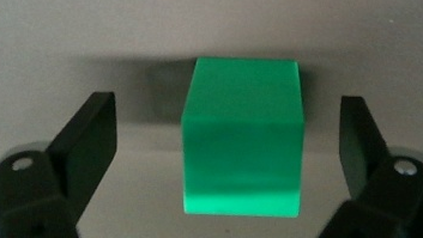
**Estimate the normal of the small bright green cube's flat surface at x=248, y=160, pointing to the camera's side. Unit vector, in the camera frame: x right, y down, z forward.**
[-0.11, 0.51, -0.85]

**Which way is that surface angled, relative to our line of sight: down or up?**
Down.

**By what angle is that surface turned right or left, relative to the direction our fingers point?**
1° left.

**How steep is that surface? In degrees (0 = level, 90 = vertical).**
4°.

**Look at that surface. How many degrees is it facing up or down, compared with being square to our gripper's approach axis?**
6° down.

